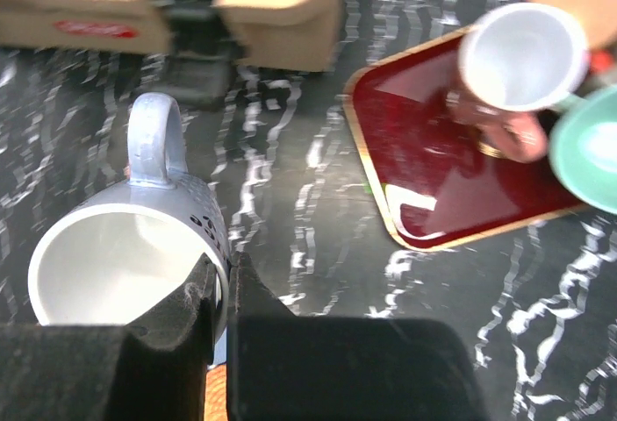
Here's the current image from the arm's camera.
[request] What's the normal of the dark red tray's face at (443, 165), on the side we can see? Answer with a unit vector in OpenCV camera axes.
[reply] (-0.07, -0.02, -1.00)
